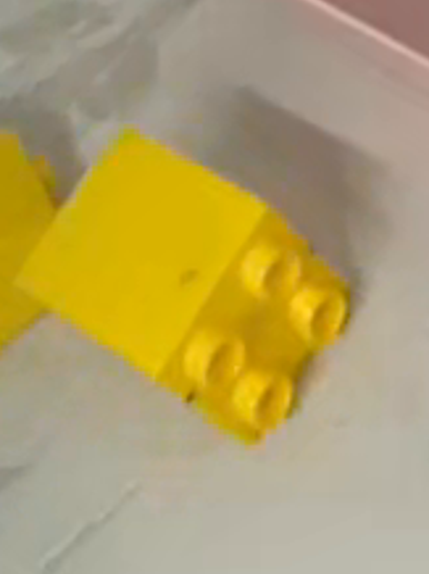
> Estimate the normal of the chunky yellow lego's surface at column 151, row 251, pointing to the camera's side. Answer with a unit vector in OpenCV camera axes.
x=-0.50, y=-0.43, z=-0.75
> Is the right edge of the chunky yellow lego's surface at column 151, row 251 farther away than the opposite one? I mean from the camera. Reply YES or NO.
NO
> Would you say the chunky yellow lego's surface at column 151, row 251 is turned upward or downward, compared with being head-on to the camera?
Up
